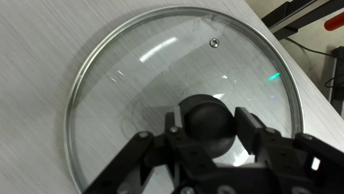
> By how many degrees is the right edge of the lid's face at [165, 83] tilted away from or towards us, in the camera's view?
away by 5 degrees
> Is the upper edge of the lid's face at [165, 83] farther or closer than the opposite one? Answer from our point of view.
farther
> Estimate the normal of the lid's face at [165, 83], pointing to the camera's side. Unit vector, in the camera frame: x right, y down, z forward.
x=0.12, y=-0.08, z=-0.99
